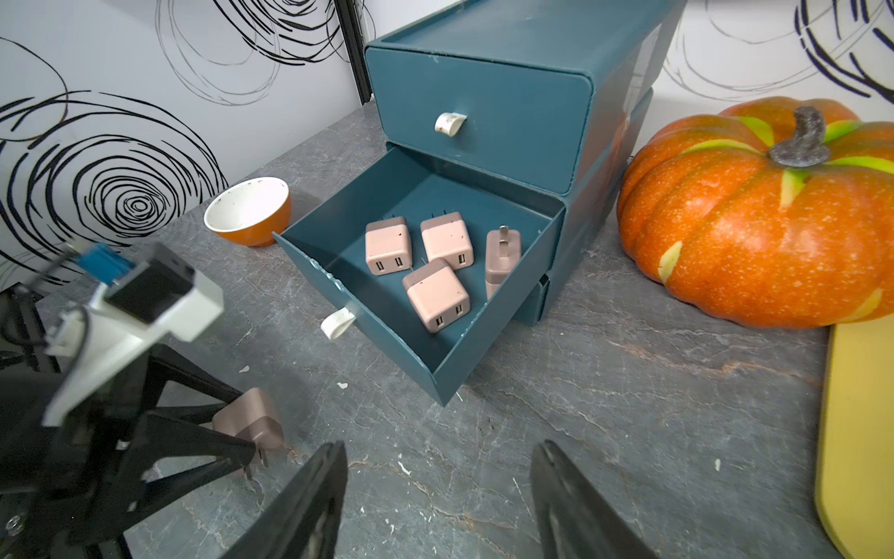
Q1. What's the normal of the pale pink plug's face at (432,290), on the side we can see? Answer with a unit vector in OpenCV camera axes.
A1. x=-0.12, y=-0.54, z=-0.84

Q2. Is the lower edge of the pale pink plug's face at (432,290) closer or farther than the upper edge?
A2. Closer

